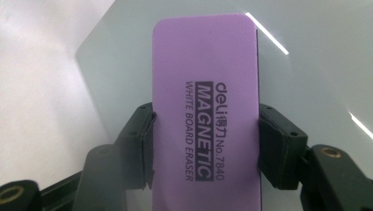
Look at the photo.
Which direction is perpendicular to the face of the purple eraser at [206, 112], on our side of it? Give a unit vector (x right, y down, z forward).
x=-0.13, y=-0.01, z=-0.99
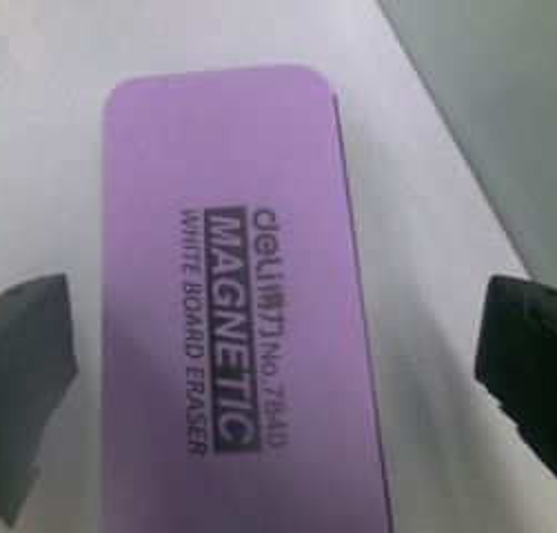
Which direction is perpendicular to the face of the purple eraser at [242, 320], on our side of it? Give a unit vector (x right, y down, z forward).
x=0.03, y=-0.26, z=-0.96
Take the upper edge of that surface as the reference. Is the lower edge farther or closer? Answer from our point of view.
closer
